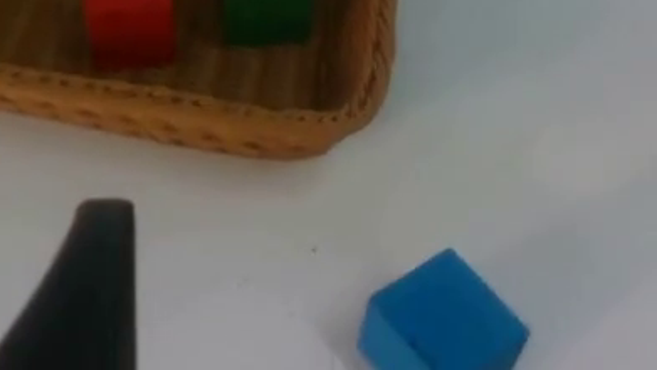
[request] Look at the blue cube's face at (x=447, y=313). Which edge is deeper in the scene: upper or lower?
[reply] Upper.
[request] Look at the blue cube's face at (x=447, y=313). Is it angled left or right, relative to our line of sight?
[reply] Right.
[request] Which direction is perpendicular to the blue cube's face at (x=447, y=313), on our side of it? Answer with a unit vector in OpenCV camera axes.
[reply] x=0.10, y=-0.55, z=-0.83
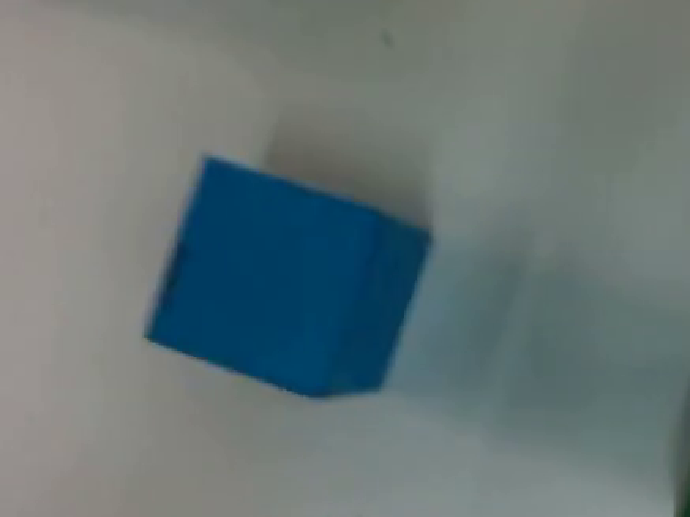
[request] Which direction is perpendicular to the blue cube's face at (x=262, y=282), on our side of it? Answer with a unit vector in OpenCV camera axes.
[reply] x=-0.36, y=-0.15, z=-0.92
